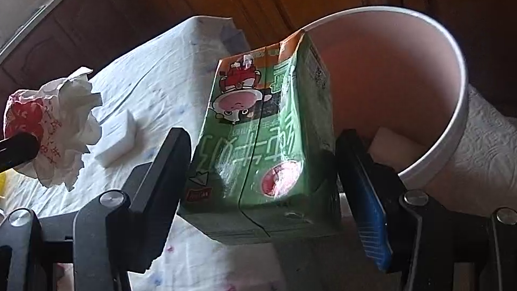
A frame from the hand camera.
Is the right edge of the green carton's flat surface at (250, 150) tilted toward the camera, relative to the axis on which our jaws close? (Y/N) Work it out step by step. Normal (right, down, forward): (-0.41, -0.49, -0.77)
Line between the fingertips: (1.00, 0.00, 0.00)
Result: Y
